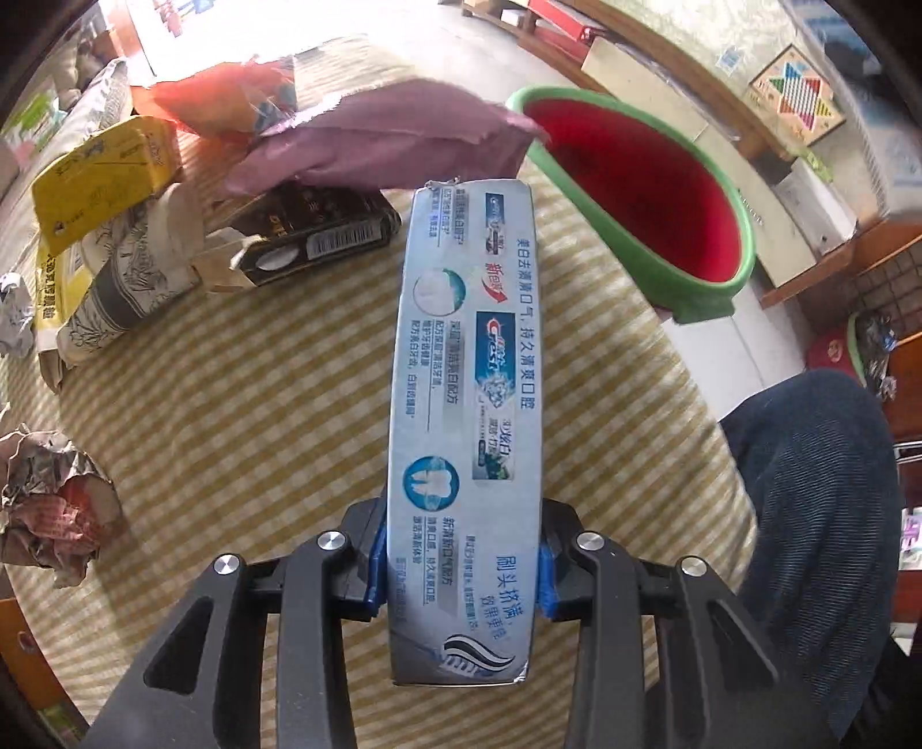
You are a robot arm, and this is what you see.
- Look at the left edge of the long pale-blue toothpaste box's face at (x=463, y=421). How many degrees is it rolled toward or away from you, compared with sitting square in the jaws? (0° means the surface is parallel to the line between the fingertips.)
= Toward me by 1°.
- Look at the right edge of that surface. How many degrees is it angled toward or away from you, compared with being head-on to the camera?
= Away from me by 2°.
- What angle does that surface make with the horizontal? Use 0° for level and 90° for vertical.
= 6°.
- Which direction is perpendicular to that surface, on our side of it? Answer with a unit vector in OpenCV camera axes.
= [0.02, -0.23, -0.97]
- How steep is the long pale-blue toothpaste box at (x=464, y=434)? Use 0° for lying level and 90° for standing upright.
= 1°.
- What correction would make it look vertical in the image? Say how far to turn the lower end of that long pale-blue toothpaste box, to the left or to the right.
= Turn it to the right by 1°.
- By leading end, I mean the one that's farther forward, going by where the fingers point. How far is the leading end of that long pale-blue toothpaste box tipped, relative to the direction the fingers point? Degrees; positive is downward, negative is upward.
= -64
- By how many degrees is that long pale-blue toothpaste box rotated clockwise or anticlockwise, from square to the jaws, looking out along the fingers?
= Clockwise by 1°.
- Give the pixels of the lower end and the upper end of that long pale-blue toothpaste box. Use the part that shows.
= (x=458, y=689) and (x=468, y=177)
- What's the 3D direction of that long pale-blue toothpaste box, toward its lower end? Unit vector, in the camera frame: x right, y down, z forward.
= [-0.02, 0.97, -0.23]
